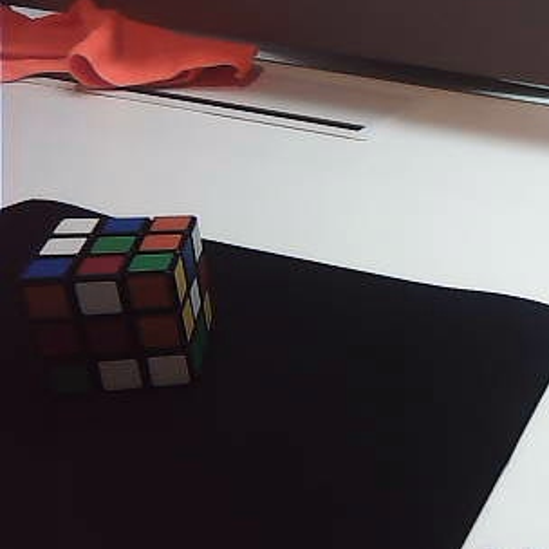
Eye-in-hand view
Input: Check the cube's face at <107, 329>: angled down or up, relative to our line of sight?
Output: down
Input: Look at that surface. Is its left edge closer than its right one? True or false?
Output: false
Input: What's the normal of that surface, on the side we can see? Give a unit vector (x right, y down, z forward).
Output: [-0.08, 0.48, -0.87]
